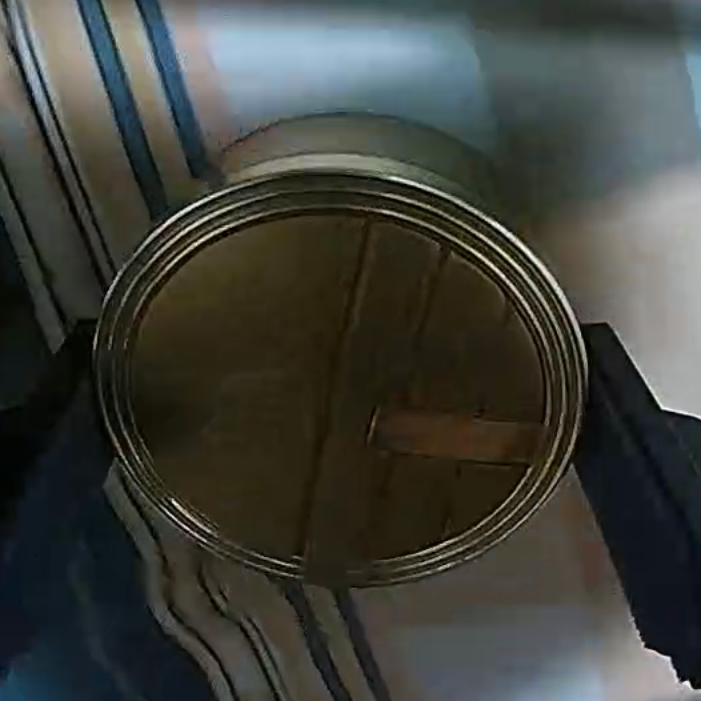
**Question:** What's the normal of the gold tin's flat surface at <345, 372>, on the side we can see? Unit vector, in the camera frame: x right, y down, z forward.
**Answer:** x=-0.05, y=0.41, z=-0.91

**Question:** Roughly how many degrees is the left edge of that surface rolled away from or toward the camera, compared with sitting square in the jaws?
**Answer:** 4° away from the camera

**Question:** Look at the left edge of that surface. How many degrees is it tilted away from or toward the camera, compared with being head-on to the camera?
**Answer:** 4° away from the camera

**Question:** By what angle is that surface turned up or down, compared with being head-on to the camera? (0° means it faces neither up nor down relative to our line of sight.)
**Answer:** 26° down

